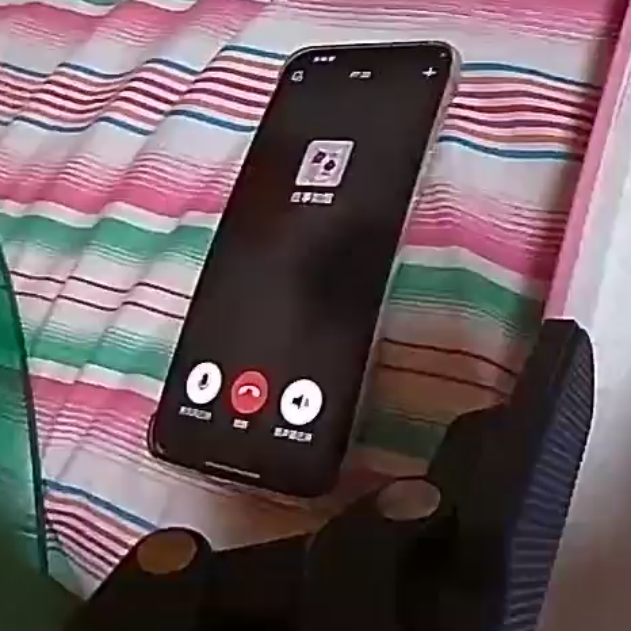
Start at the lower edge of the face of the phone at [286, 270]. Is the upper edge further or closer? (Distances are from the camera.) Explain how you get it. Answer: Normal (right, down, forward): x=-0.46, y=-0.42, z=-0.78
Result: further
